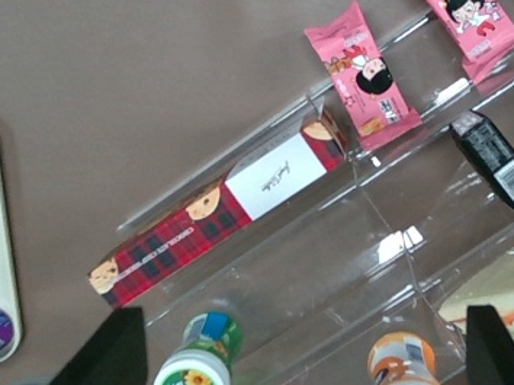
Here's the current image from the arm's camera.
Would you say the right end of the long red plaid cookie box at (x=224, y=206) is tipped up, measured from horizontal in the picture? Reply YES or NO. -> YES
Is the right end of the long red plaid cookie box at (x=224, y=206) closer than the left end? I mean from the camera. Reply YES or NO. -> YES
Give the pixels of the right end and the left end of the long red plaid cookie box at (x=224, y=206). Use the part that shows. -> (x=338, y=129) and (x=97, y=293)
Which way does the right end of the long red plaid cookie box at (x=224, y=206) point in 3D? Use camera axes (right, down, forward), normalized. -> (0.79, -0.54, -0.28)
